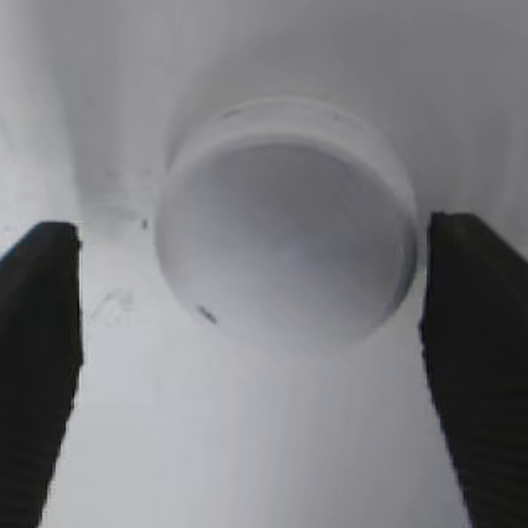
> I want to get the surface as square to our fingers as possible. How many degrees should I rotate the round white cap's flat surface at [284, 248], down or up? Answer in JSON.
{"turn": "down", "degrees": 4}
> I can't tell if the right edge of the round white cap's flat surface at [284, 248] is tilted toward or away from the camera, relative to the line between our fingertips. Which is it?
Toward.
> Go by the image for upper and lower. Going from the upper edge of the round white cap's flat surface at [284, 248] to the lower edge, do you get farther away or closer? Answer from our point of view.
Farther away.
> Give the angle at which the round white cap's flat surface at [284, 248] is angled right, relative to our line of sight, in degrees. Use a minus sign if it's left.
-6
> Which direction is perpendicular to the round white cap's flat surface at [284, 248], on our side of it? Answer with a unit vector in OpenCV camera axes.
x=-0.11, y=0.52, z=-0.85
